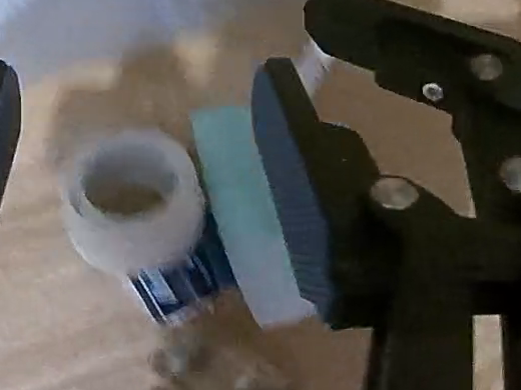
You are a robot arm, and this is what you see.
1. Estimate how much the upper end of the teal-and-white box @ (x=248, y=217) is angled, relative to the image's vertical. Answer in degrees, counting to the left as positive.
14
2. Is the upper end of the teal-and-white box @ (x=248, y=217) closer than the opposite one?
No.
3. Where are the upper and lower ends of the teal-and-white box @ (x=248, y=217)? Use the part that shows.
(x=218, y=104) and (x=276, y=329)
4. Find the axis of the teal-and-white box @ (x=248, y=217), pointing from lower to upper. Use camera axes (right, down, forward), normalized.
[-0.26, -0.93, 0.28]
